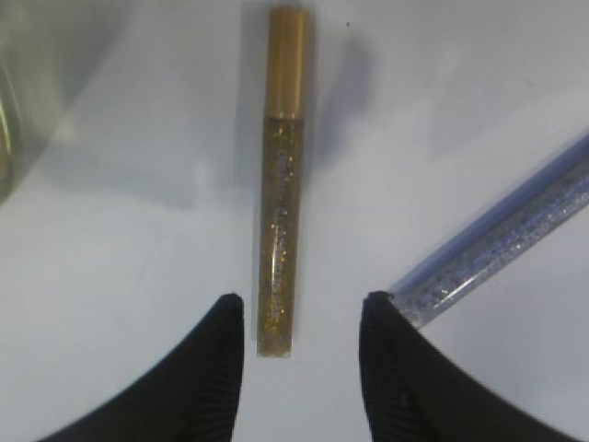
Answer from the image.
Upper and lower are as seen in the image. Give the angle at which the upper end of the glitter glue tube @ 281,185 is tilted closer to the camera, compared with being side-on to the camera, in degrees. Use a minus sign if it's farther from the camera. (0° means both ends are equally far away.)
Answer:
22
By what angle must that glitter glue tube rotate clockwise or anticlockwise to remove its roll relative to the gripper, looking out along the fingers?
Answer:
turn it anticlockwise by 3°
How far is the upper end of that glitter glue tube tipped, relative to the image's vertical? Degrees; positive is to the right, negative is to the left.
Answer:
3
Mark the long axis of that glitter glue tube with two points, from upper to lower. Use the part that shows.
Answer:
289,6 and 272,356
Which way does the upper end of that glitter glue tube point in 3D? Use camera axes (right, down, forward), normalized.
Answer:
(0.06, -0.92, -0.40)
